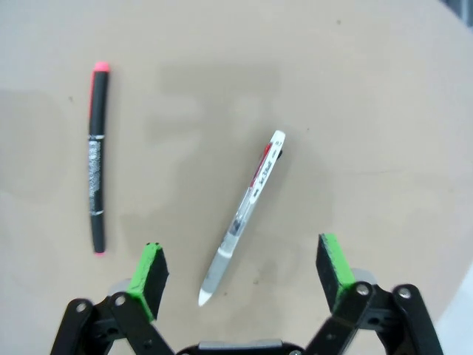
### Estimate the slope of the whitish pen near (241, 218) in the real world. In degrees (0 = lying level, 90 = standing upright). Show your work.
Ends: upper (281, 131); lower (199, 305)
Axis, lower to upper (right, down, forward): (0.39, -0.90, -0.21)
Up: (0.12, 0.22, -0.97)
Result: 3°.

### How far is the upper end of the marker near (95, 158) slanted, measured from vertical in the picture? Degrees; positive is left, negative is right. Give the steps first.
Ends: upper (102, 62); lower (100, 255)
Result: -1

